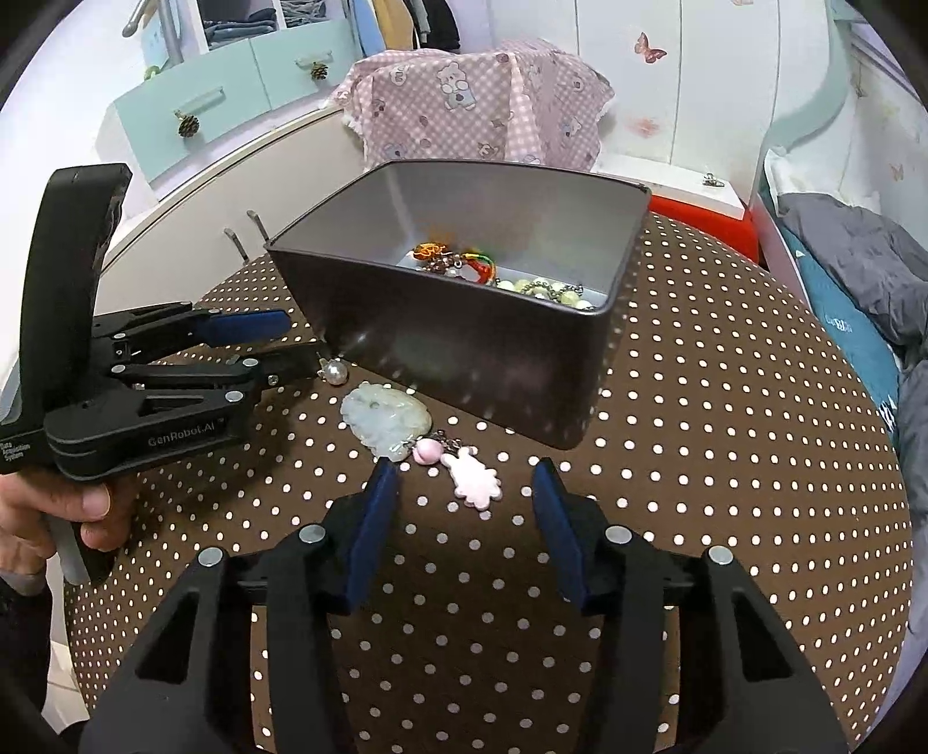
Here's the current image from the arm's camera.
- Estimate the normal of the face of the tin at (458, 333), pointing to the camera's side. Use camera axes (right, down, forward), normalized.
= [-0.49, 0.72, -0.49]
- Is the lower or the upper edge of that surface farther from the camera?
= Lower.
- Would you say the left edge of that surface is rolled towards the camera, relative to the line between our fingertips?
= No.
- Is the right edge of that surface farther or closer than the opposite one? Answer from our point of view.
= Closer.
